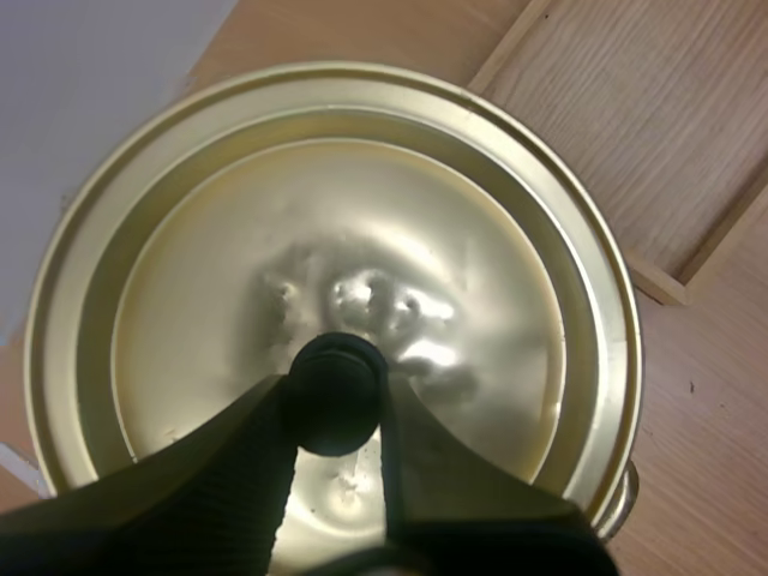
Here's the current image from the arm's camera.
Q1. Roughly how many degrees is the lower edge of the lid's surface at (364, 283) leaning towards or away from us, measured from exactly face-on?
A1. away by 2°

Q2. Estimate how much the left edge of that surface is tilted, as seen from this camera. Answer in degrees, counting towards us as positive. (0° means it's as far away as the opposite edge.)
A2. -5

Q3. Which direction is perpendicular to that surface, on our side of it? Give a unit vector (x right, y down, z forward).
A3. (-0.05, 0.04, -1.00)

